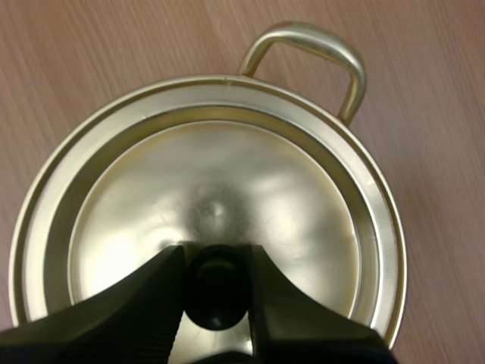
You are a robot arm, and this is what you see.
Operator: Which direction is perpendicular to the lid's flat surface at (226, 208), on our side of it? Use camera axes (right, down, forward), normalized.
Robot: [0.00, 0.05, -1.00]
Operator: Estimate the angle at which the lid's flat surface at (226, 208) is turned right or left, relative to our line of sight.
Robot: 3 degrees left
